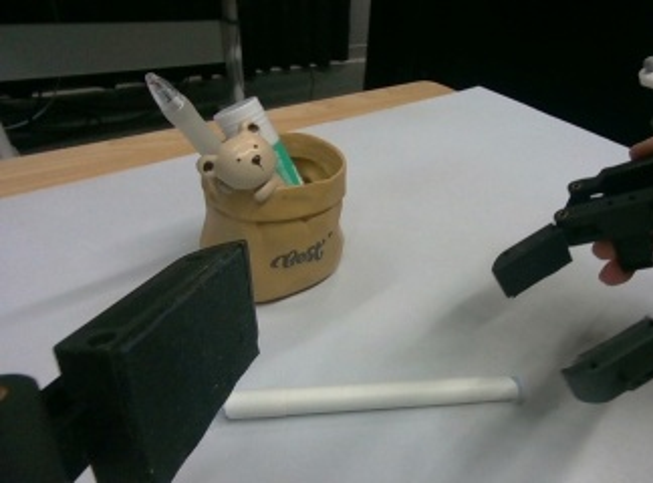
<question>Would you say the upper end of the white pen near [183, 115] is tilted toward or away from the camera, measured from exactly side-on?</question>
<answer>Toward.</answer>
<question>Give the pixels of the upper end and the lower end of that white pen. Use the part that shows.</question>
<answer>[146, 74] and [215, 153]</answer>
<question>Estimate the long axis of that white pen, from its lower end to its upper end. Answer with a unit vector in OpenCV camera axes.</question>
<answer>(-0.29, -0.42, -0.86)</answer>
